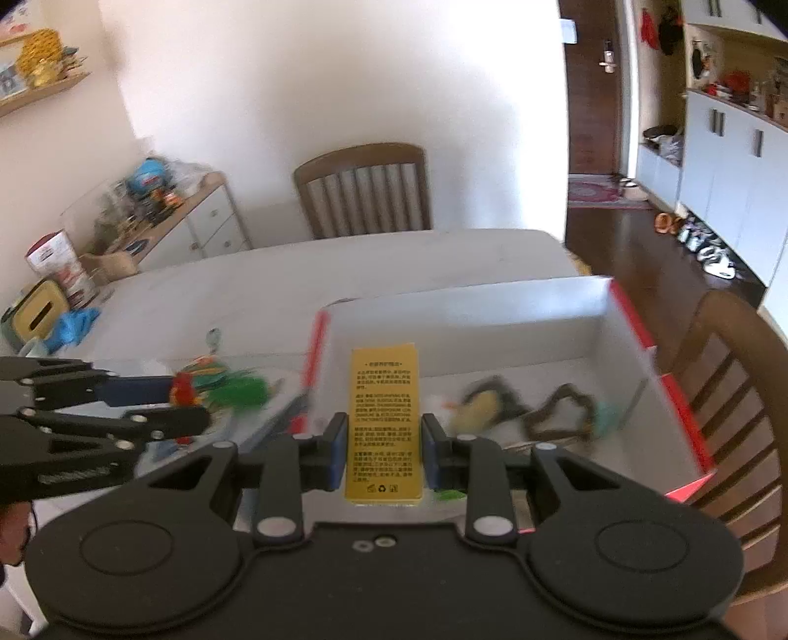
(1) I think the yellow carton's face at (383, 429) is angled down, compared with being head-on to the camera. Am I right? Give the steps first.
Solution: Normal (right, down, forward): (-0.06, -0.61, -0.79)
Result: No
